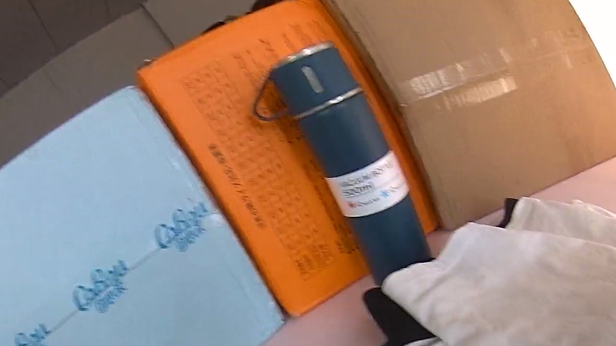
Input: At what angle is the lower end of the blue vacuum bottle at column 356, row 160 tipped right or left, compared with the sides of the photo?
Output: right by 26 deg
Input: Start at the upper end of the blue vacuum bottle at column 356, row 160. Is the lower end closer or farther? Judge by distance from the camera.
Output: farther
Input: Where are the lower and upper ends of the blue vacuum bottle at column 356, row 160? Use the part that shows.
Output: column 403, row 275 and column 296, row 52
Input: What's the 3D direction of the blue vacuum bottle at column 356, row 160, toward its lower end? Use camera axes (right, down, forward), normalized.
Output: x=0.44, y=0.88, z=0.19
